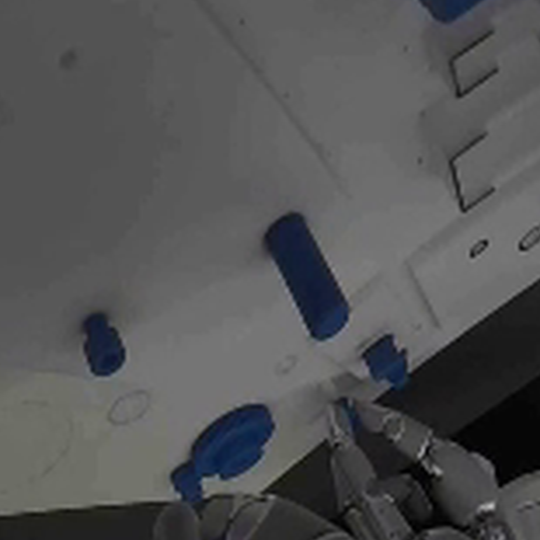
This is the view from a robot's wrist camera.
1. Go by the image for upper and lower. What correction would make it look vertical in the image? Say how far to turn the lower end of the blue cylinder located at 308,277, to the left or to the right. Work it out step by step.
Ends: lower 334,333; upper 280,221
Result: Turn it to the left by 26°
